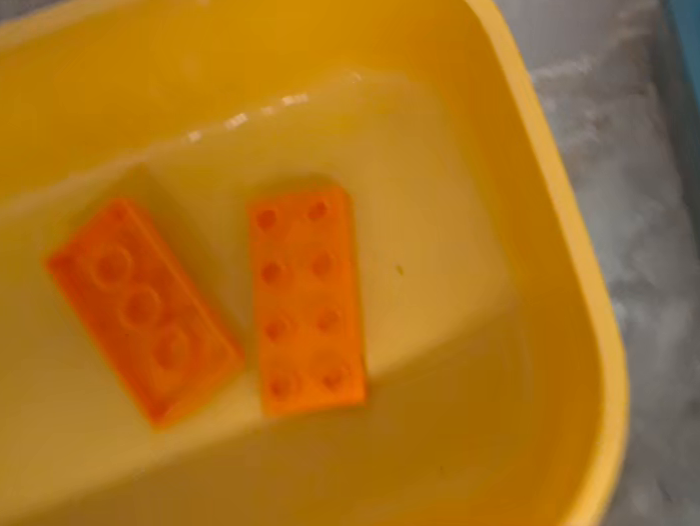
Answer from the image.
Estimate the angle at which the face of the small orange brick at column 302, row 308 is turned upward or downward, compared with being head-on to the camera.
2° upward

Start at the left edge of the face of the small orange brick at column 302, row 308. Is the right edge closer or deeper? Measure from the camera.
closer

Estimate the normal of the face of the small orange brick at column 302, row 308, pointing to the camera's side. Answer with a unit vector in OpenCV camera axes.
(-0.23, -0.09, -0.97)

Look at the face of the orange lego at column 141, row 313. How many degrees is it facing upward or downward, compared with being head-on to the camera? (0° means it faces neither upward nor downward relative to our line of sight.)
6° upward

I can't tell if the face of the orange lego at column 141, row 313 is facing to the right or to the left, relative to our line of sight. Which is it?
to the left

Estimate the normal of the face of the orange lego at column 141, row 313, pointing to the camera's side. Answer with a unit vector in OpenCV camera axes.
(-0.17, -0.15, -0.97)

